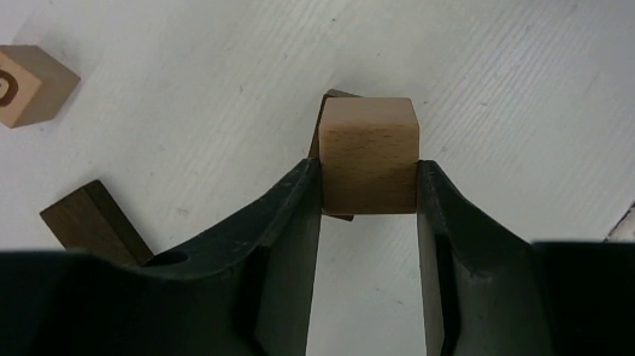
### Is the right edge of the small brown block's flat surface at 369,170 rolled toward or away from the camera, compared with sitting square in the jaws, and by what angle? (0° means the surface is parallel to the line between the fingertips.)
away by 4°

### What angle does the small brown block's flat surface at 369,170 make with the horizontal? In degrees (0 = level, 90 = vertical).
9°

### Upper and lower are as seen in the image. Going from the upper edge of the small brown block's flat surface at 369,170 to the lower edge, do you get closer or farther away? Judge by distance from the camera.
farther away

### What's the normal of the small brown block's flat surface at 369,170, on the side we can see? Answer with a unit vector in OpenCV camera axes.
x=-0.06, y=0.39, z=-0.92

